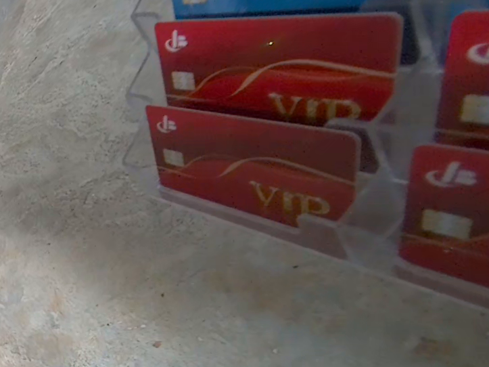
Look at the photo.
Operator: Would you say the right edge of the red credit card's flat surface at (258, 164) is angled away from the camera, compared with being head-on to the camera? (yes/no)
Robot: No.
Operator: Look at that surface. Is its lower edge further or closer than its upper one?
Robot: Further.
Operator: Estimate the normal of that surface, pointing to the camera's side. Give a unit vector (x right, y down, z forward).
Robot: (-0.62, 0.54, -0.57)
